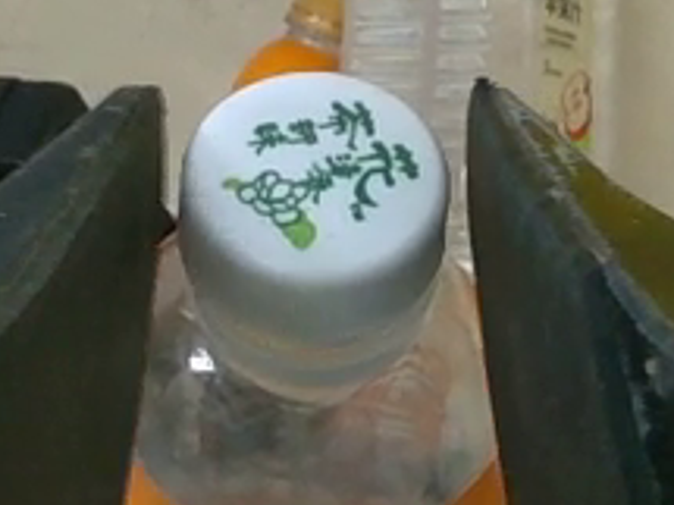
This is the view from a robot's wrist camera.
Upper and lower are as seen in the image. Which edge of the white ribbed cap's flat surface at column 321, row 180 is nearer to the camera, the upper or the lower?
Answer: lower
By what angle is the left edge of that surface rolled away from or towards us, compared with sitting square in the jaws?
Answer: towards by 1 degree
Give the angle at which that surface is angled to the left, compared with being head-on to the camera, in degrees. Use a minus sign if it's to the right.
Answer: -1
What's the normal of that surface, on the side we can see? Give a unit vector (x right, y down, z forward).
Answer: x=0.02, y=-0.51, z=-0.86
